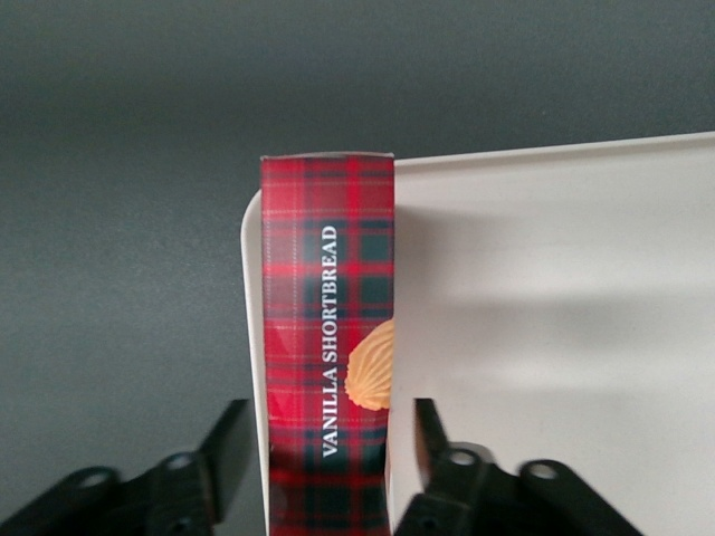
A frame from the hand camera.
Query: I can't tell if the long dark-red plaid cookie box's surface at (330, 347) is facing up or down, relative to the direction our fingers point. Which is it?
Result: Up.
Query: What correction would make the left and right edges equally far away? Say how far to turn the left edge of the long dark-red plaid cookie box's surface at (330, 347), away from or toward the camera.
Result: Turn it toward the camera by 4 degrees.
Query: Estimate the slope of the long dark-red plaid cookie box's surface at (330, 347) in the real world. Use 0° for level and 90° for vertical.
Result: 3 degrees.
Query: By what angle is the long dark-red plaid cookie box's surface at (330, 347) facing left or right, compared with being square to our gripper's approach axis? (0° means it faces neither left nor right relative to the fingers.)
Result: Left by 1 degree.
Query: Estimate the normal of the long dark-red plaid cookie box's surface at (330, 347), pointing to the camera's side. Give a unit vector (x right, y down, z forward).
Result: x=-0.01, y=-0.04, z=-1.00
